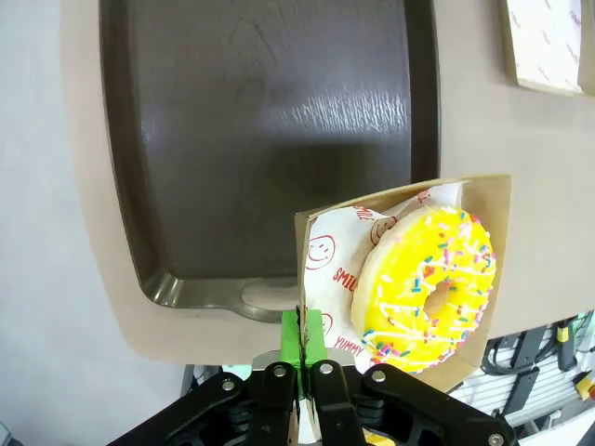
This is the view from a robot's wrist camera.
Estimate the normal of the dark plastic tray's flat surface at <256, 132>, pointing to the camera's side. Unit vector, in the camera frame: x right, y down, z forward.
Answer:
x=-0.01, y=0.35, z=-0.94
